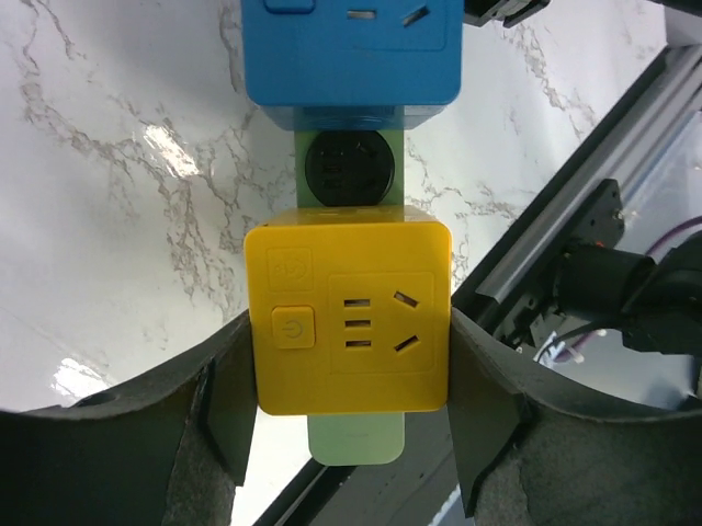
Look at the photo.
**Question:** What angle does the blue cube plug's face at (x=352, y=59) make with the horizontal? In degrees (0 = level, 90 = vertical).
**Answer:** 32°

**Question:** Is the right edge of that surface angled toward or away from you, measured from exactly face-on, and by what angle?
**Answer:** Away from me by 2°

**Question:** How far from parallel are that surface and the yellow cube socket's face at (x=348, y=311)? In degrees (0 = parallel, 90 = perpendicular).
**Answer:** 2°

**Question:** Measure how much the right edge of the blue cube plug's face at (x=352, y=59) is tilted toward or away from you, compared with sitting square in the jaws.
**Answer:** Away from me by 3°

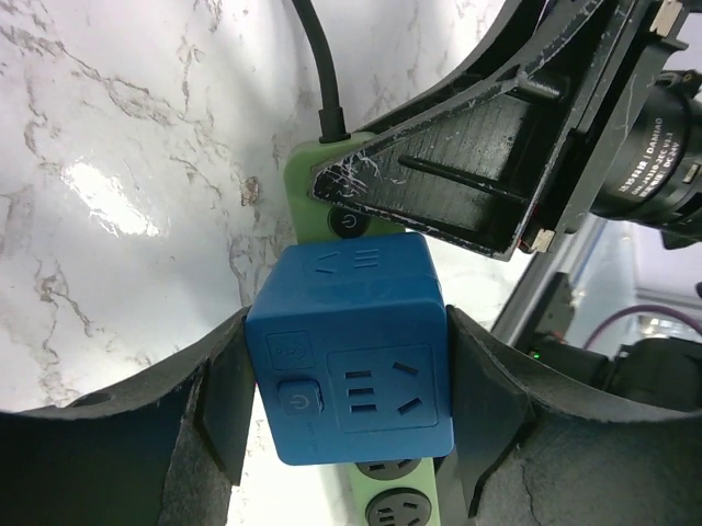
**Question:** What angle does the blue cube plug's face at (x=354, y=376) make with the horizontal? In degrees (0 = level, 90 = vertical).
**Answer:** 45°

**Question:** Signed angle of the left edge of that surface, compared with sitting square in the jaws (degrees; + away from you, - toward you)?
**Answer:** 2

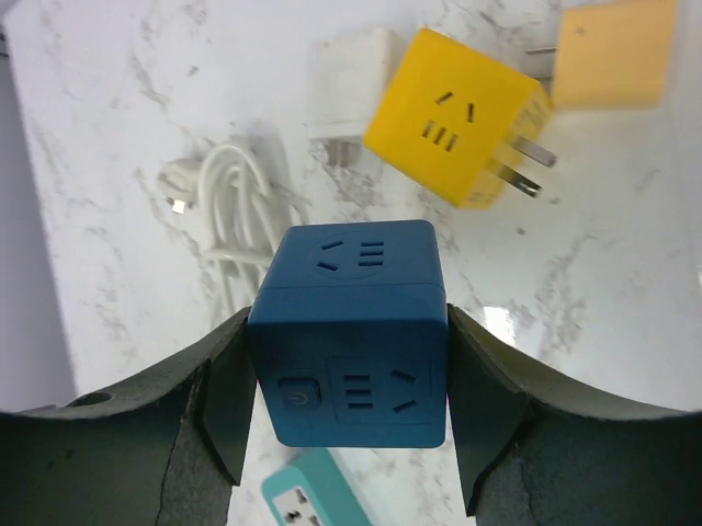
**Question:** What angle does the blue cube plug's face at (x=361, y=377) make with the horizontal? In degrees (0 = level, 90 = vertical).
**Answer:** 34°

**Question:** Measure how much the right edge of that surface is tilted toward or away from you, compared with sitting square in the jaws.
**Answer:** Toward me by 4°

